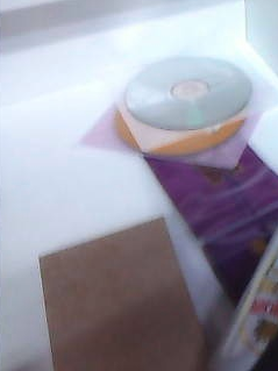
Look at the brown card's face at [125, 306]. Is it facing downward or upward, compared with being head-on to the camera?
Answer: Up.
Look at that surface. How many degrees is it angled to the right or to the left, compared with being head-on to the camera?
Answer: 13° left.
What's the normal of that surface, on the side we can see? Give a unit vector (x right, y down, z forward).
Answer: [-0.16, -0.64, -0.75]
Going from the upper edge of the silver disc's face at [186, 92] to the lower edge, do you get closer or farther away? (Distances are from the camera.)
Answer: Closer.
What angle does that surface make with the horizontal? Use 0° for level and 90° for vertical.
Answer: 5°.
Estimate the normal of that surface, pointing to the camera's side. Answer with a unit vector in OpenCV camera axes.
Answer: [-0.16, -0.64, -0.75]
